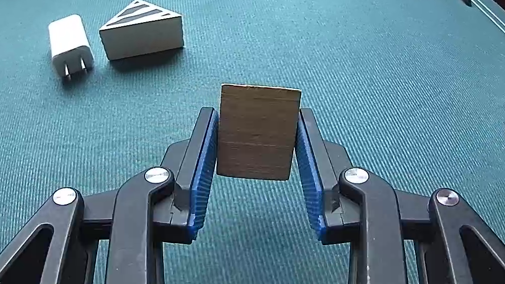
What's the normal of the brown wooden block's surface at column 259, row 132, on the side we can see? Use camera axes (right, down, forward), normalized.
x=-0.05, y=0.39, z=-0.92
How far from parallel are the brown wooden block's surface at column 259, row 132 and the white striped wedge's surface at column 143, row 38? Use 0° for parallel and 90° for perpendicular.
43 degrees
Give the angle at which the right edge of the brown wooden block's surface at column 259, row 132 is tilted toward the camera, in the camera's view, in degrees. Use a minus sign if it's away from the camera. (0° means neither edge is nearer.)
2
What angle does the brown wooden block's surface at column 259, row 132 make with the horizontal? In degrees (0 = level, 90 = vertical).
52 degrees
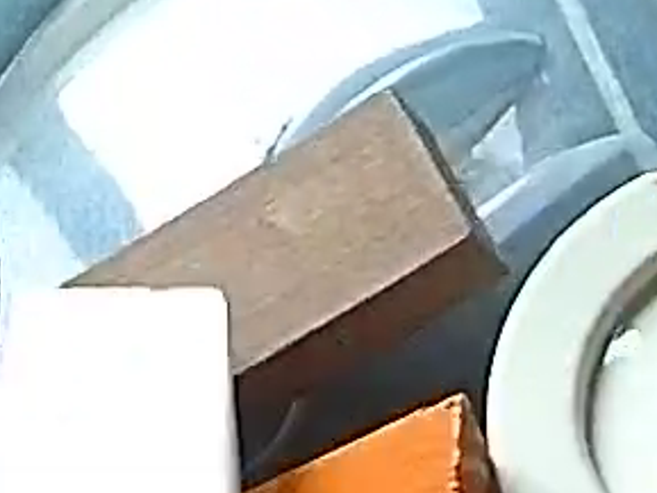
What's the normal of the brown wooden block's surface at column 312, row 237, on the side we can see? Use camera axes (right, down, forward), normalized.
x=-0.38, y=-0.41, z=-0.83
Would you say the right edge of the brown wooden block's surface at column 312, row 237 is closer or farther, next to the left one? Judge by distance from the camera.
Closer
